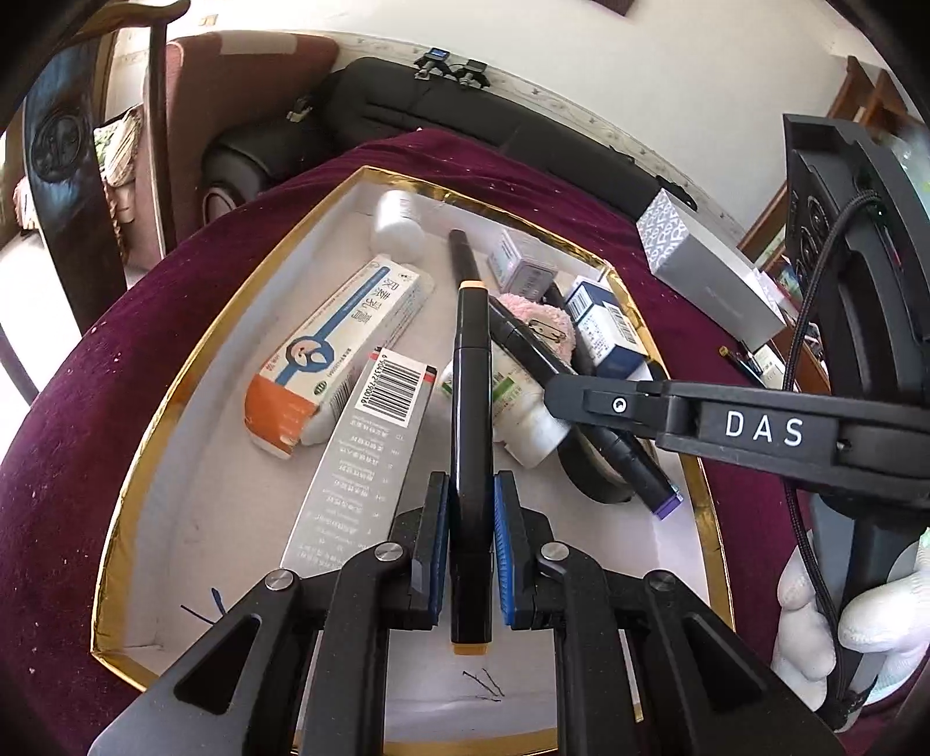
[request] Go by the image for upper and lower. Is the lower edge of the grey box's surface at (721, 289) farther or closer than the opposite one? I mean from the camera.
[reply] Farther.
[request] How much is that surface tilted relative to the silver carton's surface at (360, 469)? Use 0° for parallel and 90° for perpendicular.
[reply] 79 deg.
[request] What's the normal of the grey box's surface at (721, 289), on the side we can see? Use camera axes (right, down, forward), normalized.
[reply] (-0.25, 0.78, -0.57)
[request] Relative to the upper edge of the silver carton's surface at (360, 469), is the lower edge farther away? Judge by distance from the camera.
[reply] No.
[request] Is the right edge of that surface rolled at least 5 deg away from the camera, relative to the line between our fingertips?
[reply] Yes.
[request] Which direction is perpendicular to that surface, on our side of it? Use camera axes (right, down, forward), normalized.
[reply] (0.39, -0.62, -0.68)
